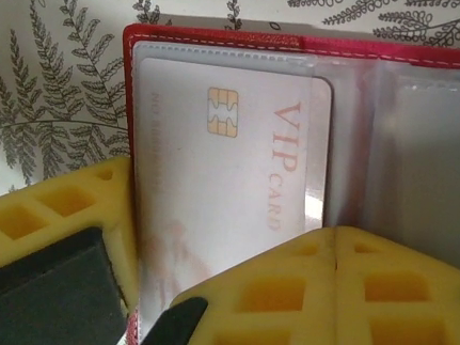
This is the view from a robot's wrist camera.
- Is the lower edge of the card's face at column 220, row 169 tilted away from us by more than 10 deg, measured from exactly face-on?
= yes
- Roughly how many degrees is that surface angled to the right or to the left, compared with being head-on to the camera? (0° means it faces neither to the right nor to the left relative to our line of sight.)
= 37 deg left
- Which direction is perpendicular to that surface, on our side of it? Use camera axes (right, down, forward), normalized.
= (-0.57, 0.27, -0.78)
